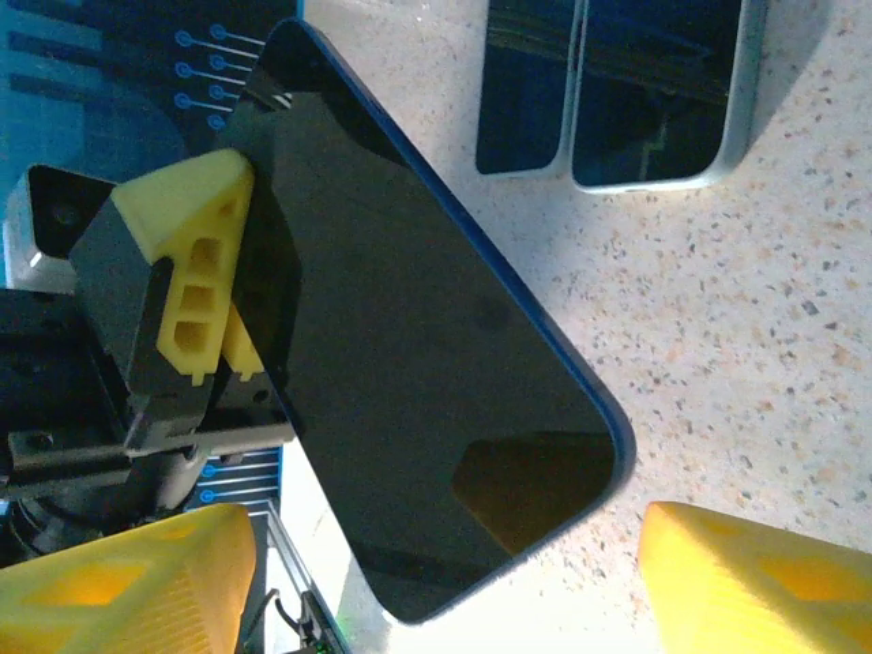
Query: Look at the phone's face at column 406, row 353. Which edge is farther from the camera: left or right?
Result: left
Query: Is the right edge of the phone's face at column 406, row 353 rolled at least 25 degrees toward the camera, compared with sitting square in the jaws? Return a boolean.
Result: true
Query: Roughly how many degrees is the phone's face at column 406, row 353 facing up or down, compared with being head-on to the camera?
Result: 4 degrees down
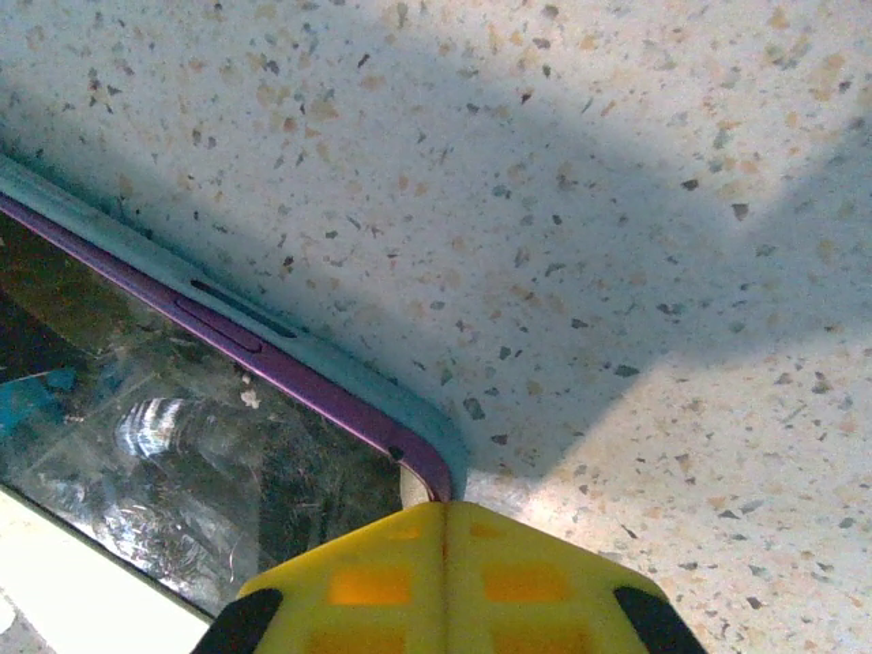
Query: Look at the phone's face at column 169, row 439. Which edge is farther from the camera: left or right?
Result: left
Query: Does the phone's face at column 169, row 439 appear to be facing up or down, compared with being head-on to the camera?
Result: down
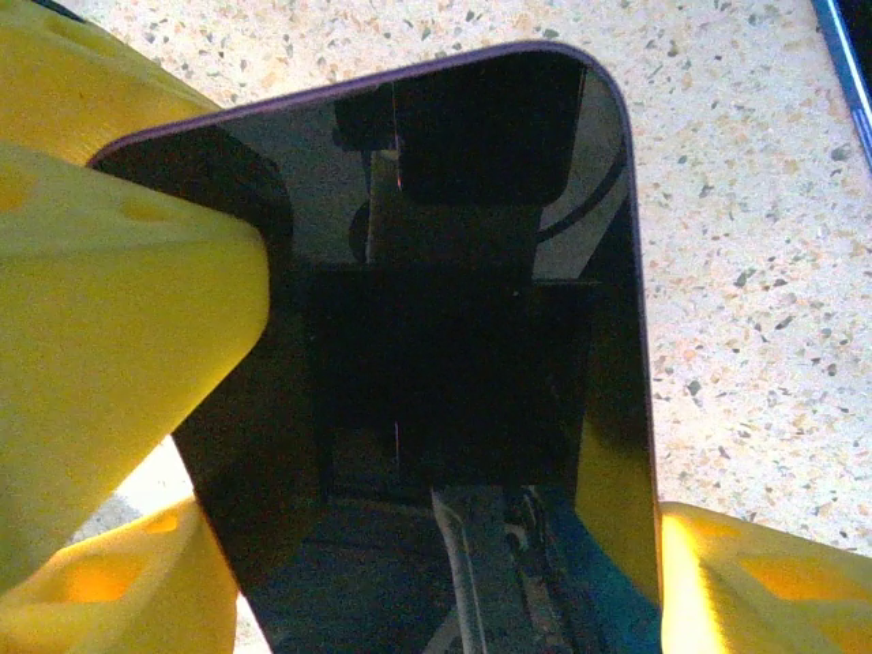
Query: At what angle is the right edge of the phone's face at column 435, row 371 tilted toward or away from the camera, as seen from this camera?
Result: 0 degrees
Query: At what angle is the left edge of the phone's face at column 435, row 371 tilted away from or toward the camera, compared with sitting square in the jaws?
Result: 0 degrees
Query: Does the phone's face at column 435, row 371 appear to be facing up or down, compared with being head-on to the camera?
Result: down
